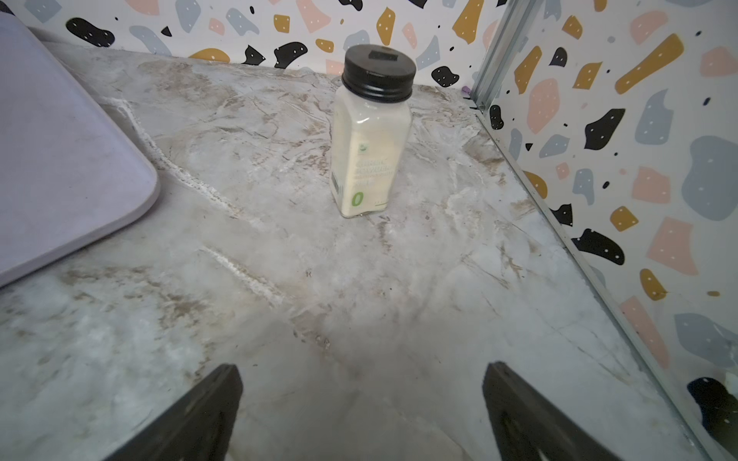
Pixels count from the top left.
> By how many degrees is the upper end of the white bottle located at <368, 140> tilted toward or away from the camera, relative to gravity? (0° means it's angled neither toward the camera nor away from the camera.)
3° away.
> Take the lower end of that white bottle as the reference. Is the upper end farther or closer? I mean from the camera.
Closer.
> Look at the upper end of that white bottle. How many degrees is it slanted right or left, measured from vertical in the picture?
9° right.
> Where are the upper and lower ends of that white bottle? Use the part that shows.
<382, 46> and <355, 219>
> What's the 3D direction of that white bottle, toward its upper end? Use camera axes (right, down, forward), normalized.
x=0.15, y=-0.66, z=-0.73
